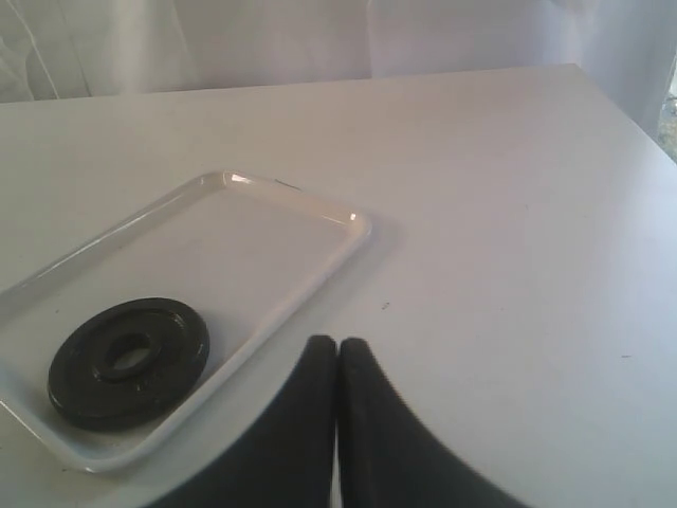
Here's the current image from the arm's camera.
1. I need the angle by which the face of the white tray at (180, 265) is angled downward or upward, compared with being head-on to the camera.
up by 53 degrees
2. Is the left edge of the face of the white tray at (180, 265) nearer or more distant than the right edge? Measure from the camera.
more distant
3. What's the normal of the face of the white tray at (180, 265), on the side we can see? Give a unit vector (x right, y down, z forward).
(-0.11, -0.78, -0.62)
